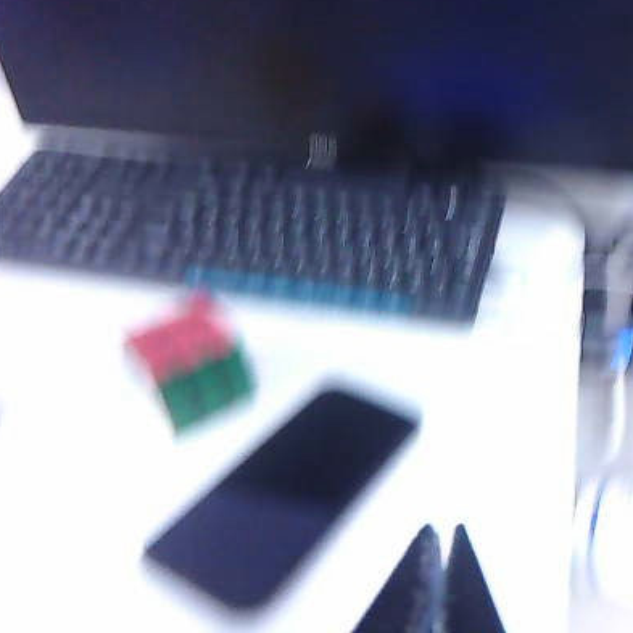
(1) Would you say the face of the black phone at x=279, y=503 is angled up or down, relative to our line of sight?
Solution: up
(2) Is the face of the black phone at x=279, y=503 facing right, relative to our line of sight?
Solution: no
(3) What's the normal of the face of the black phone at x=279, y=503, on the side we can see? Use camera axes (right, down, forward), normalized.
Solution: x=-0.14, y=-0.77, z=-0.63
